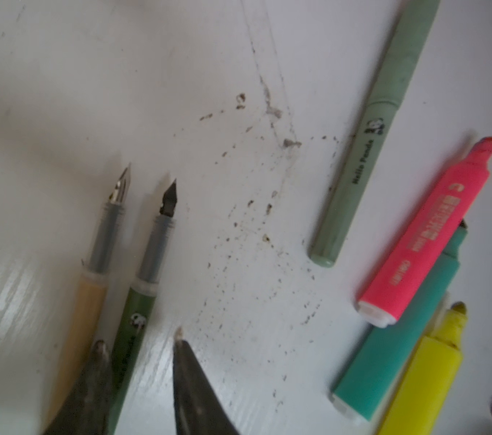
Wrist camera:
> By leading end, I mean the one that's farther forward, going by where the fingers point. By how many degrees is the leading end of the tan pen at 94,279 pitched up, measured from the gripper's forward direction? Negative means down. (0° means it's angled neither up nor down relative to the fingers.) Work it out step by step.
Ends: upper 125,165; lower 53,428
Axis, lower to upper (right, down, forward): x=0.24, y=-0.96, z=0.14
Fingers: x=-0.36, y=-0.45, z=0.82
Result: 61
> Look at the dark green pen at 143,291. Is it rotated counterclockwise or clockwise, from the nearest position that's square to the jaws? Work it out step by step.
Ends: upper 175,181; lower 103,431
Axis, lower to upper (right, down, forward): x=0.27, y=-0.95, z=0.13
Fingers: x=-0.36, y=-0.45, z=0.82
Result: clockwise
